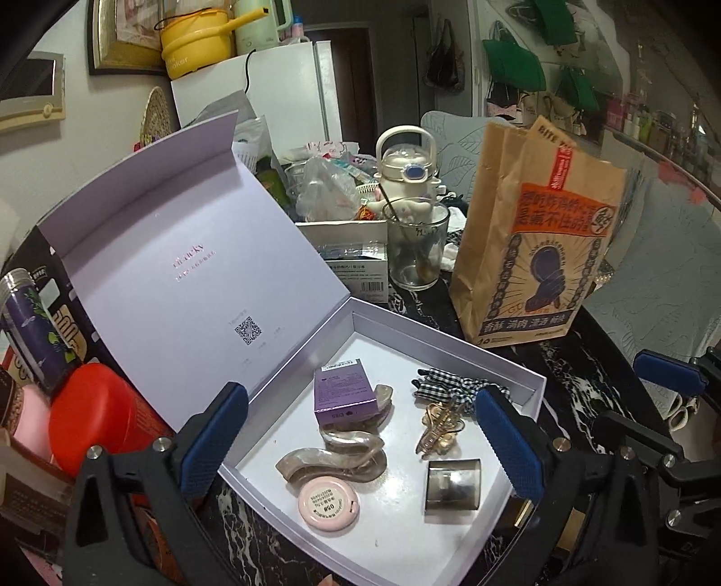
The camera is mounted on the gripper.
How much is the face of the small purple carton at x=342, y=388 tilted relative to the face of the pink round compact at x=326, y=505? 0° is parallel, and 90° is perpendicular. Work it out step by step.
Normal (right, down, forward): (-0.14, -0.97, -0.19)
Other normal: (-0.06, -0.75, -0.66)
Result: 30°
